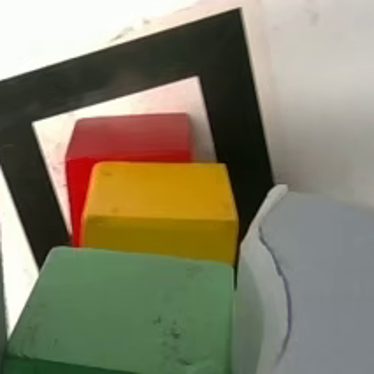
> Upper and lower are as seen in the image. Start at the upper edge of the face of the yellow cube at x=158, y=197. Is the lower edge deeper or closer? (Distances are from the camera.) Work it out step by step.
Normal (right, down, forward): x=0.04, y=-0.90, z=-0.44
Result: closer
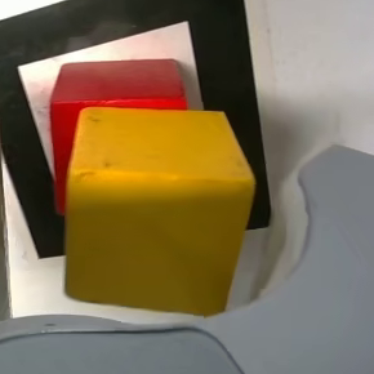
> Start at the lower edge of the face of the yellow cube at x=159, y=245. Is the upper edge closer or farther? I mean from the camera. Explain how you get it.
Normal (right, down, forward): x=0.19, y=0.43, z=-0.88
Result: closer
